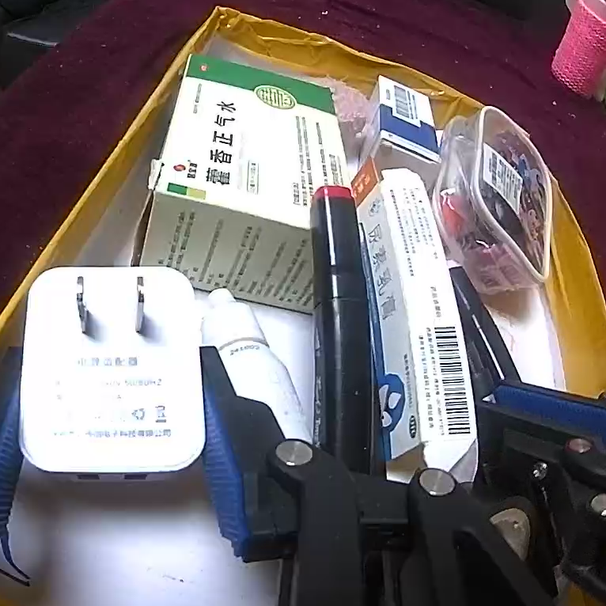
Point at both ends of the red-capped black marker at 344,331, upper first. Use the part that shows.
328,185 and 346,477

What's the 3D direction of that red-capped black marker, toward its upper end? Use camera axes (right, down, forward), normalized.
(-0.07, -0.95, 0.31)

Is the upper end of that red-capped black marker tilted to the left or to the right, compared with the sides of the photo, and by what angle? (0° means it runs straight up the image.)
4 degrees to the left

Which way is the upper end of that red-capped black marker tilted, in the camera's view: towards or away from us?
away from us

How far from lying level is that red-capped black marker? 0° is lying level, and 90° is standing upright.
16 degrees

